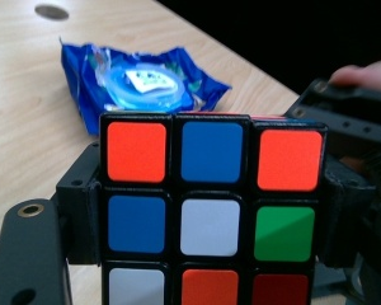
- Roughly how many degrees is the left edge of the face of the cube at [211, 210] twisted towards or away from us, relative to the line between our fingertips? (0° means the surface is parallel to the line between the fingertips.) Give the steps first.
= Normal (right, down, forward): [0.01, 0.15, -0.99]
Line between the fingertips: [1.00, 0.01, 0.07]
Result: away by 3°
